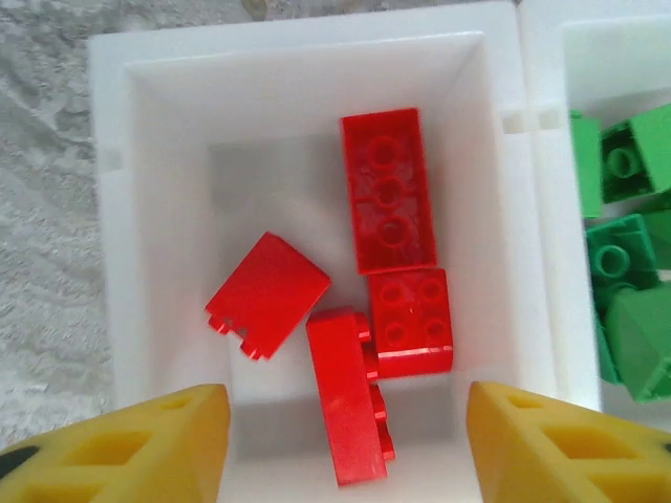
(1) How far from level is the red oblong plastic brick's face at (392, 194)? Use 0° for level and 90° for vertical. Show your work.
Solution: Normal (right, down, forward): x=0.00, y=-0.03, z=-1.00
Up: x=-0.02, y=-0.03, z=-1.00
Result: 1 deg.
